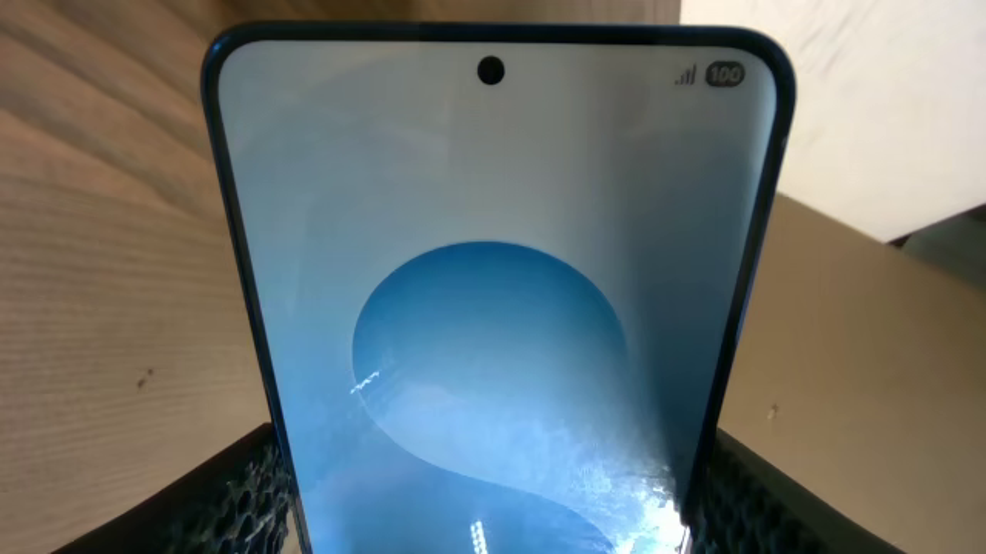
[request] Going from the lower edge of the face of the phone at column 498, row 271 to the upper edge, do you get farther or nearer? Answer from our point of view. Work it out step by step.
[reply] Normal (right, down, forward): x=-0.05, y=0.36, z=-0.93
Result: nearer
